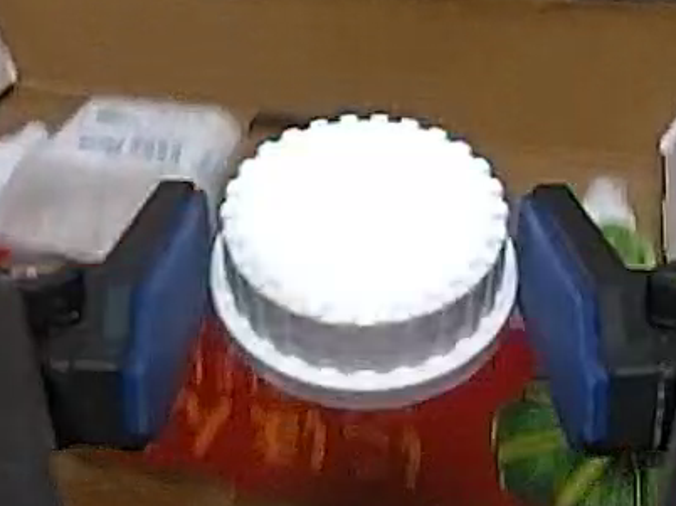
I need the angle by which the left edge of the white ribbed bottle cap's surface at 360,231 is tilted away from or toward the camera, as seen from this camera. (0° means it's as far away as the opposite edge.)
Away by 1 degree.
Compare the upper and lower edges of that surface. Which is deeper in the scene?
Upper.
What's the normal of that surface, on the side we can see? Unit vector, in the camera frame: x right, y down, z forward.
[-0.03, -0.64, -0.77]
